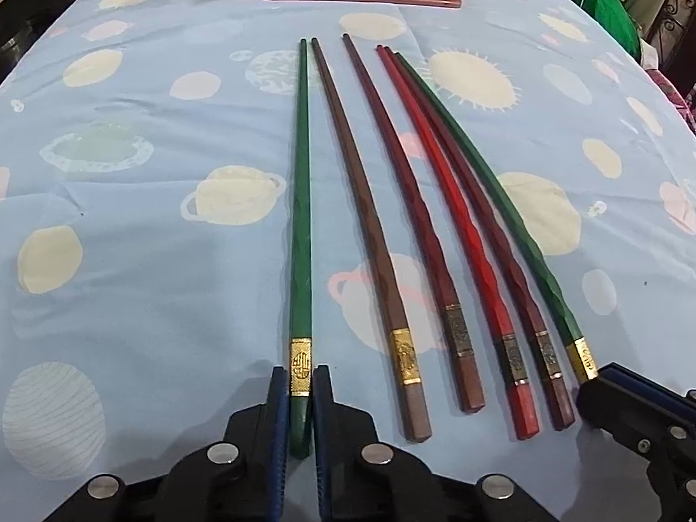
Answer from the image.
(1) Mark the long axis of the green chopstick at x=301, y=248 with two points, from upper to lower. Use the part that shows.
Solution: x=303, y=39 and x=299, y=458
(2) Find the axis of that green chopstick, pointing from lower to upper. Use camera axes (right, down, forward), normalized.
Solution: x=-0.05, y=-0.87, z=0.50
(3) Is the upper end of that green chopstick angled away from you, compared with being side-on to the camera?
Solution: yes
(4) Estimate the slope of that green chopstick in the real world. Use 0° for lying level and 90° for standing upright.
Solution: 1°
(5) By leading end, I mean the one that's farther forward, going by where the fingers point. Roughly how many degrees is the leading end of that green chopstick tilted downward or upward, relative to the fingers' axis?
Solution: 47° upward
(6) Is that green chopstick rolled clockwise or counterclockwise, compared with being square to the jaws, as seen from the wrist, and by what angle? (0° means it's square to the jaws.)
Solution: 1° clockwise
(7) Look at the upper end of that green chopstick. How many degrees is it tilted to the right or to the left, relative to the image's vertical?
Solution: 0°
